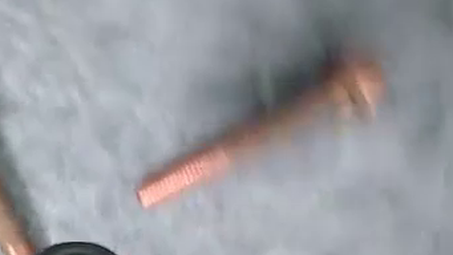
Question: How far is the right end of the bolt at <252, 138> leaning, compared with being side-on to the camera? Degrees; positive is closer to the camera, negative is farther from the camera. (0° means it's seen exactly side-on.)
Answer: 5

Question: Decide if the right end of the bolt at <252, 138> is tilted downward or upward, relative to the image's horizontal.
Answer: Up

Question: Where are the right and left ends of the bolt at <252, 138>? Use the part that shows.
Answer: <380, 69> and <138, 198>

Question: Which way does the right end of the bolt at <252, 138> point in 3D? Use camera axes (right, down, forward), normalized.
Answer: x=0.87, y=-0.47, z=-0.12

